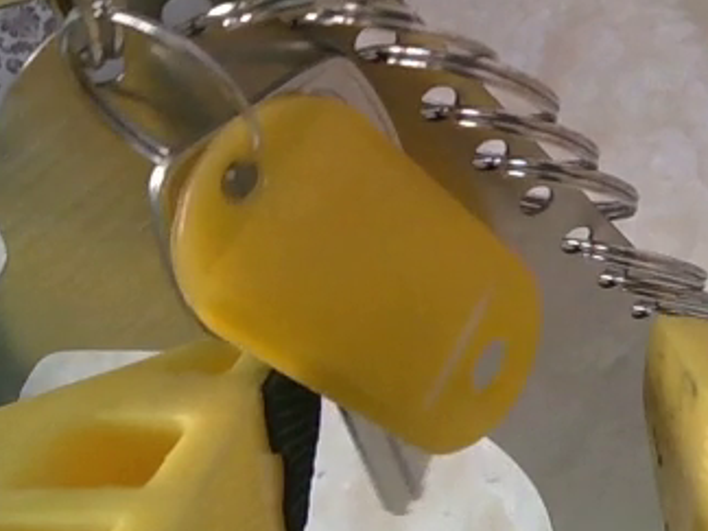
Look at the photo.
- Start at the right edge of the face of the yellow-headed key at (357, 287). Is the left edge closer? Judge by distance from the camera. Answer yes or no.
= yes
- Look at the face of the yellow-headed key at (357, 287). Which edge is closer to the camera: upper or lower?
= the upper edge
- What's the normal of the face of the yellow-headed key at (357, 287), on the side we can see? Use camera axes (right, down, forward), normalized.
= x=0.44, y=0.17, z=-0.88
